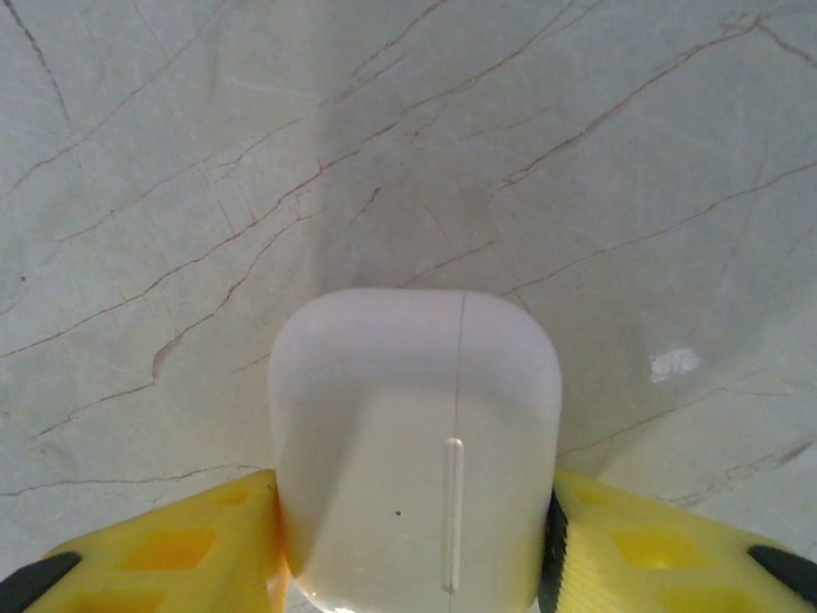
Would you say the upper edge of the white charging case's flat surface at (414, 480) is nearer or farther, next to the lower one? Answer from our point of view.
Nearer.
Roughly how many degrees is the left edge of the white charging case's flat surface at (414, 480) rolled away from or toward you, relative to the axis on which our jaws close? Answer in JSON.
{"direction": "away", "degrees": 8}
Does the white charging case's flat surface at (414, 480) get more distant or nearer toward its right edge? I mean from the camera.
Nearer.
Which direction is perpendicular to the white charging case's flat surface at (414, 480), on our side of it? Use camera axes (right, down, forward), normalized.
x=-0.13, y=0.26, z=-0.95
